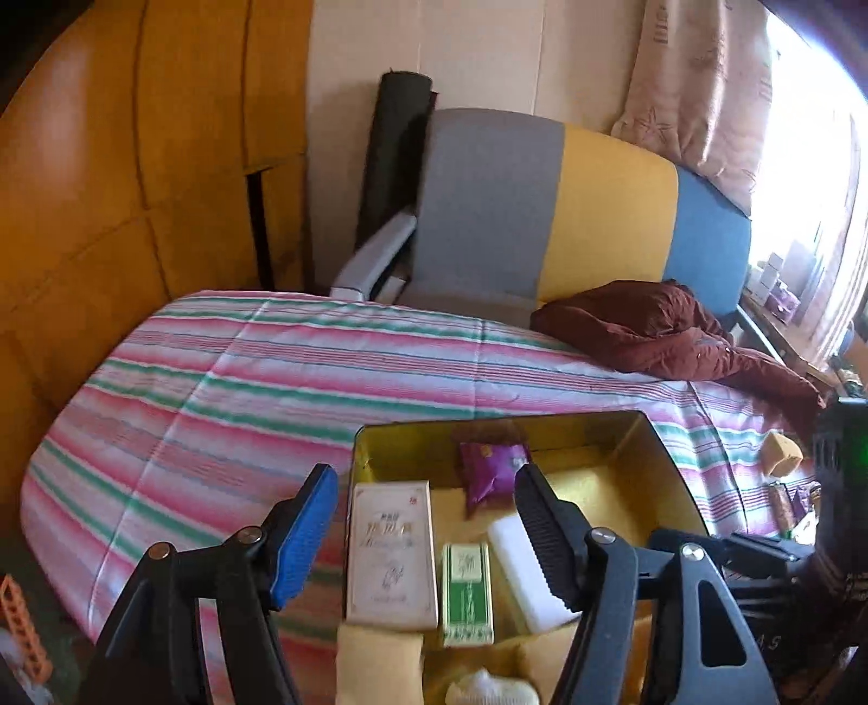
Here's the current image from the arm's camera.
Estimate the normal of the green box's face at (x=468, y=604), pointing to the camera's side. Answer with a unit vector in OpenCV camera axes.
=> (0.09, -0.79, -0.60)
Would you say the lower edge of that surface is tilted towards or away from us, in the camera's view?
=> towards
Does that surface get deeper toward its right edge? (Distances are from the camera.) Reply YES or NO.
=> YES
